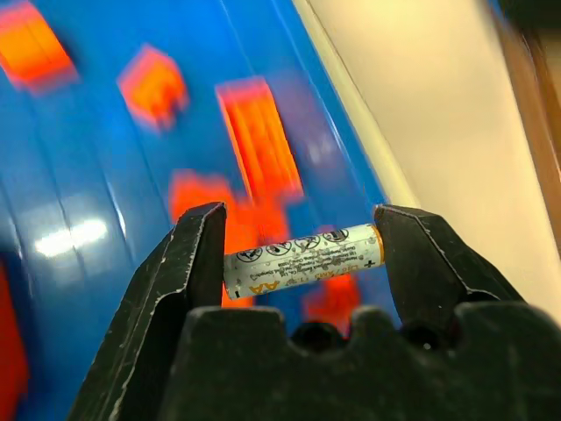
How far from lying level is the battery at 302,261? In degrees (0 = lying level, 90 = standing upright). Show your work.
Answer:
Ends: right 382,241; left 224,281
Axis, left to right (right, down, forward): x=0.97, y=-0.23, z=0.09
Up: x=0.21, y=-0.23, z=-0.95
Result: 10 degrees.
